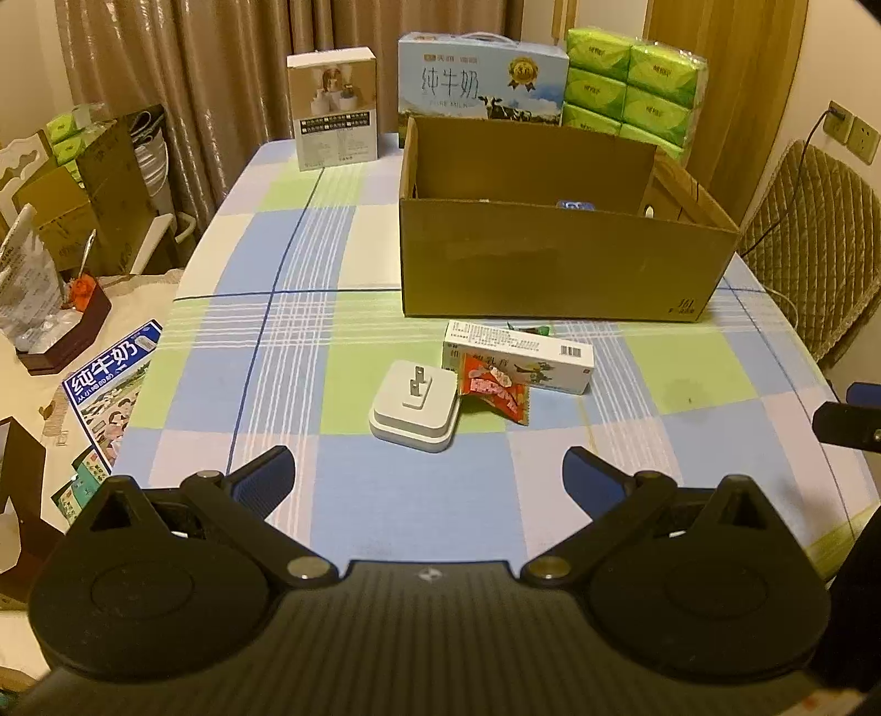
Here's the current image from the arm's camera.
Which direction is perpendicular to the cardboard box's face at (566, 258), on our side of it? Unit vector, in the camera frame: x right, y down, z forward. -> [0.02, 0.79, -0.61]
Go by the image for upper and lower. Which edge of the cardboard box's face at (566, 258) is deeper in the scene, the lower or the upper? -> lower
